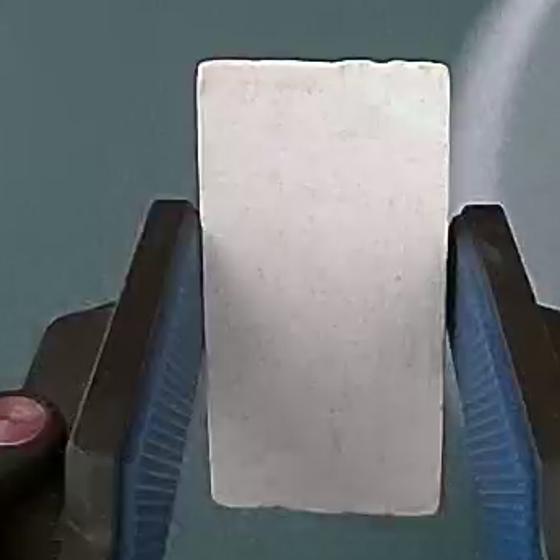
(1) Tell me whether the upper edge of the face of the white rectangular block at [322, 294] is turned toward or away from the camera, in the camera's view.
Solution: toward
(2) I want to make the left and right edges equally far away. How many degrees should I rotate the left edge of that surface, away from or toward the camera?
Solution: turn it 7° toward the camera
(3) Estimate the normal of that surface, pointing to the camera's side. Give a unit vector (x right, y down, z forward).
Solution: (-0.15, 0.26, -0.95)
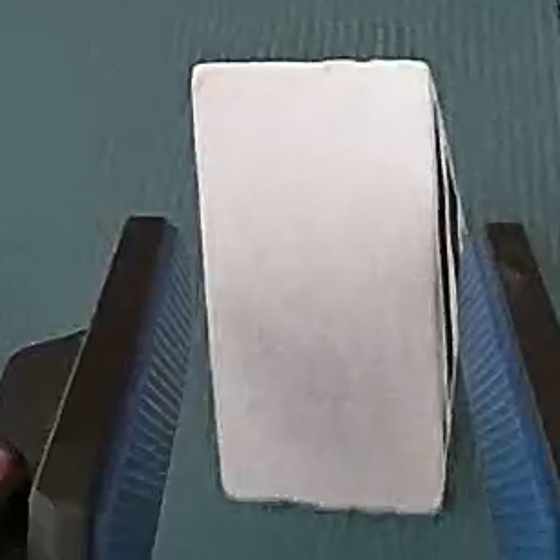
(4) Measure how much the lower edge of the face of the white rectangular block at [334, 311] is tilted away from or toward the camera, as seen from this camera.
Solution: 17° away
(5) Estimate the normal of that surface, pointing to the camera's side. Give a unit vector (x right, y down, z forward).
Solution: (-0.25, 0.25, -0.93)
